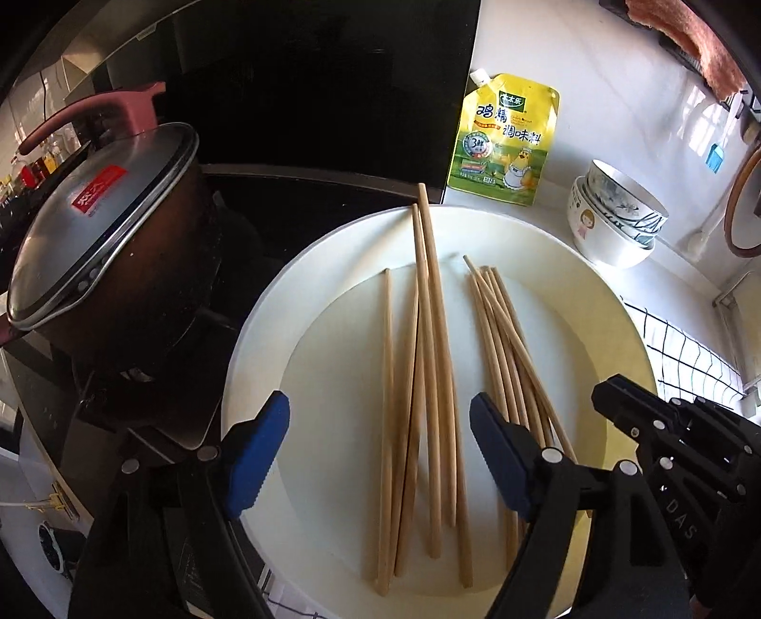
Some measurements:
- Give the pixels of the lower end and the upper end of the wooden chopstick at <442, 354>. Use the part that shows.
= <450, 526> and <420, 183>
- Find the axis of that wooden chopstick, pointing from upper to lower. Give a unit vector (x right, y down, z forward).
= (0.07, 0.97, -0.22)
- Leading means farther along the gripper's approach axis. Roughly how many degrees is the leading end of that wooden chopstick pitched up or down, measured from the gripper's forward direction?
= 64 degrees up
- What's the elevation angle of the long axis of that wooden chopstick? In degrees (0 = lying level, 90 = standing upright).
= 18 degrees
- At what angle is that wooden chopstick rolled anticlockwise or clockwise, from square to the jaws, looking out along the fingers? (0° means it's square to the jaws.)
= 5 degrees anticlockwise
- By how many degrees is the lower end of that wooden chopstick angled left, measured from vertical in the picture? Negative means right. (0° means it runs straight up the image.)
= -5
